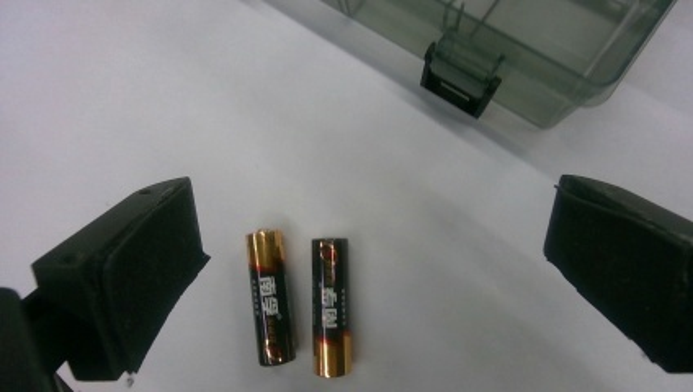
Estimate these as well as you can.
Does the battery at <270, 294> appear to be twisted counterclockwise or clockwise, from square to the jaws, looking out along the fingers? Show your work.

Ends: upper <263, 229>; lower <278, 364>
Axis, lower to upper (right, down, forward): [-0.13, -0.99, 0.09]
Fingers: [-0.01, -0.31, 0.95]
Result: Counterclockwise.

